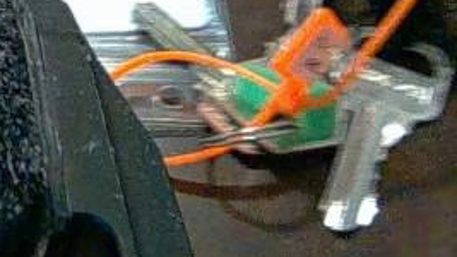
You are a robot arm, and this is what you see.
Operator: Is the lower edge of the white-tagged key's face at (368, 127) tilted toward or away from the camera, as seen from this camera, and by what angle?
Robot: toward by 22°
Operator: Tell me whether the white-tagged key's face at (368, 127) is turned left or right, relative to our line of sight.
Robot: right
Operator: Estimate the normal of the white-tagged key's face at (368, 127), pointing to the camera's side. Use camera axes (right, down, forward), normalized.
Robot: x=0.16, y=-0.34, z=-0.93
